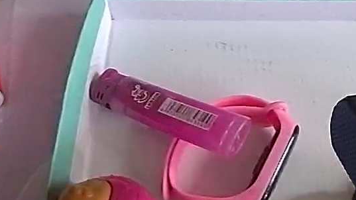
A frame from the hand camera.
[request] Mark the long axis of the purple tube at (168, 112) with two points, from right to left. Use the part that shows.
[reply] (245, 141) and (93, 79)
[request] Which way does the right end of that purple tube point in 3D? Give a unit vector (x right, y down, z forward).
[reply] (0.80, 0.31, -0.51)
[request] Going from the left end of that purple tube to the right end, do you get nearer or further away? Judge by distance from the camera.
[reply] nearer
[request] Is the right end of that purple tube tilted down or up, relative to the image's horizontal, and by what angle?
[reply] down by 22 degrees
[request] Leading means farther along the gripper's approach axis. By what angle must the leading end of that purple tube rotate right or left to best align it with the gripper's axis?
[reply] turn it right by 51 degrees
